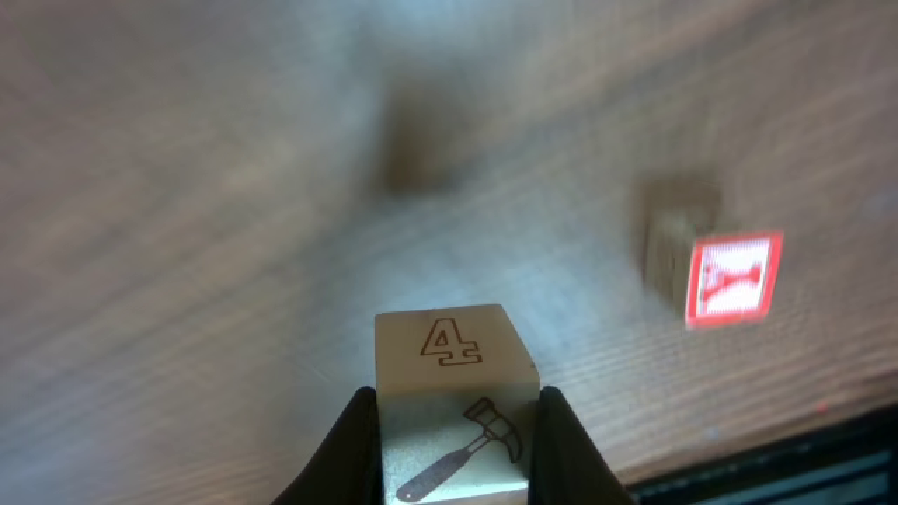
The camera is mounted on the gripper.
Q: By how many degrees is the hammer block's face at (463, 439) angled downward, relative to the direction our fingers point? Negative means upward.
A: -10
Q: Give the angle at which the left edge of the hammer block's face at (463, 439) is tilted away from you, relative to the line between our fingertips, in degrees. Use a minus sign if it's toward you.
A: -5
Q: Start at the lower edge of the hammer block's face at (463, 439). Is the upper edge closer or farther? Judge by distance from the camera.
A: closer
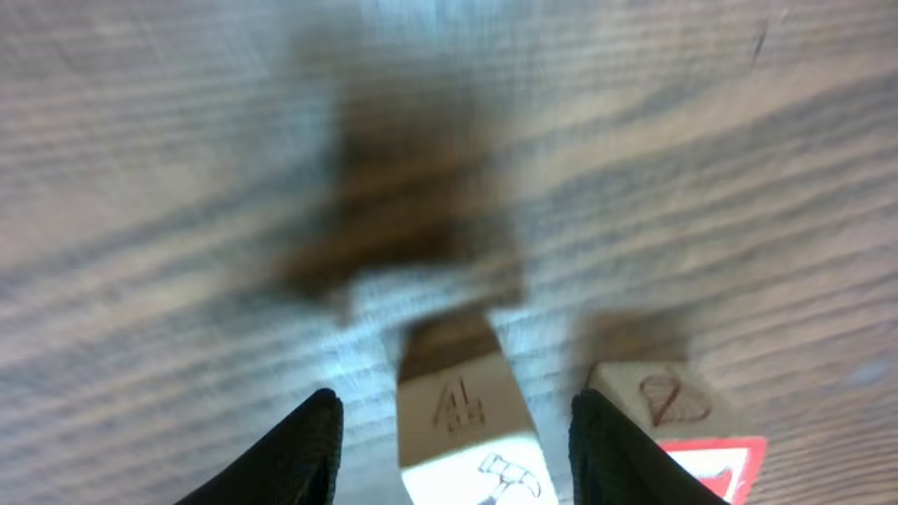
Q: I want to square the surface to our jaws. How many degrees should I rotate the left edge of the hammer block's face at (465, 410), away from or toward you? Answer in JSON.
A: {"turn": "toward", "degrees": 17}
